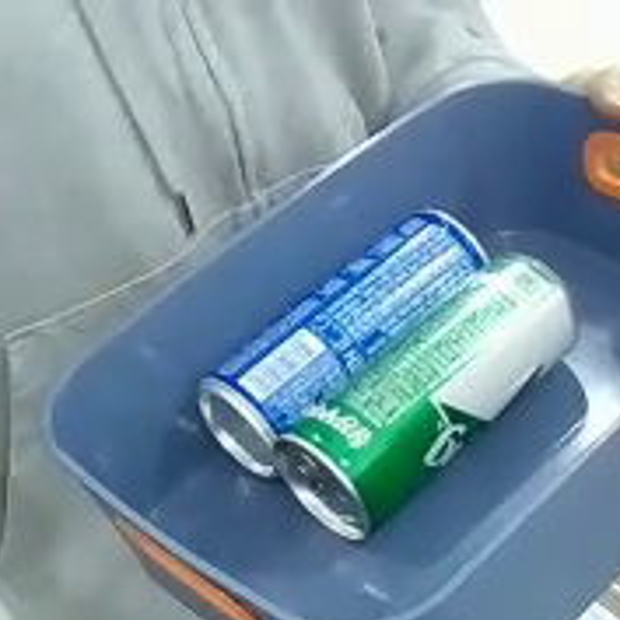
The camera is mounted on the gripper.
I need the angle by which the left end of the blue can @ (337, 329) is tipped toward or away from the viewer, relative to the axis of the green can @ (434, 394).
1° toward the viewer

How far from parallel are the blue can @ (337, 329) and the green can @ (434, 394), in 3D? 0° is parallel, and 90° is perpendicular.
2°

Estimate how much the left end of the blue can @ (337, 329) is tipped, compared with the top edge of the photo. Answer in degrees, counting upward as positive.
-39

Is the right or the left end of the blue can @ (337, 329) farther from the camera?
the right end

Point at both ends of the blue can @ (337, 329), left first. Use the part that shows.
(211, 433) and (466, 228)

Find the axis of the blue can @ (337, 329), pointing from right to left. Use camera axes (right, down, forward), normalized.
x=-0.70, y=0.57, z=-0.42

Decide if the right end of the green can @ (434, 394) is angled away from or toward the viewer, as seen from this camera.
away from the viewer

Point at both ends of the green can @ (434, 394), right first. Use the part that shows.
(560, 281) and (310, 510)

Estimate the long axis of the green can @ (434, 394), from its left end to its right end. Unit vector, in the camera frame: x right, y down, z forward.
x=0.69, y=-0.60, z=0.41

